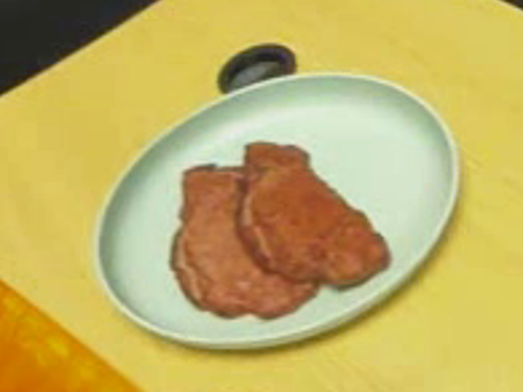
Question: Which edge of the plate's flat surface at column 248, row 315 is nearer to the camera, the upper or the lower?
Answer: the lower edge

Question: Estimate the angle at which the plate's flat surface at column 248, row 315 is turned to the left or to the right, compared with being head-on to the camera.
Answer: 15 degrees to the left

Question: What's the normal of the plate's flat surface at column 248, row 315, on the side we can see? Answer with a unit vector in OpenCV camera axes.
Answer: x=-0.25, y=-0.53, z=-0.81

